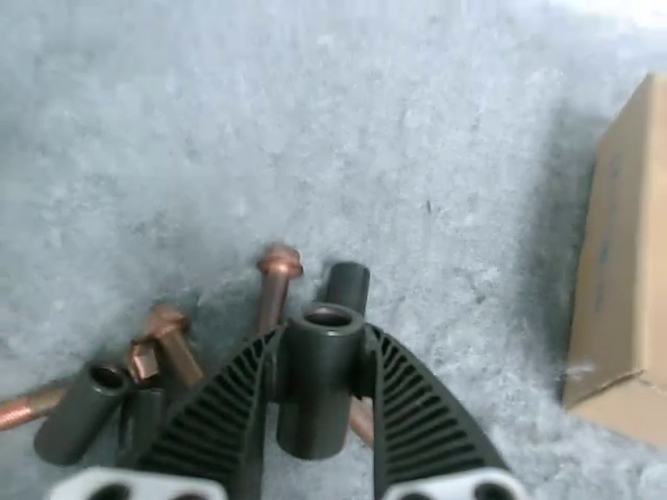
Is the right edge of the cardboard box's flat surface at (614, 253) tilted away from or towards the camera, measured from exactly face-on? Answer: towards
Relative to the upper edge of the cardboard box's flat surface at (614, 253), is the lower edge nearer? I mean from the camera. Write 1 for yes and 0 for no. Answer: 1
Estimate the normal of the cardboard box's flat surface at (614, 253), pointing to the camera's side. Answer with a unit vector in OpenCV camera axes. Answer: (-0.93, -0.34, 0.17)
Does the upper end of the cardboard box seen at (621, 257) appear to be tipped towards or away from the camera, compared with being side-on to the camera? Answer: away
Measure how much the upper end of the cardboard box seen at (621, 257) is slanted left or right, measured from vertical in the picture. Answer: 4° right
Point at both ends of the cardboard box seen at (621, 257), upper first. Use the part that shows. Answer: (633, 77) and (608, 434)
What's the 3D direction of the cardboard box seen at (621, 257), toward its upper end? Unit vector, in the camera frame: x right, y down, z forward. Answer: (0.37, -0.79, 0.50)
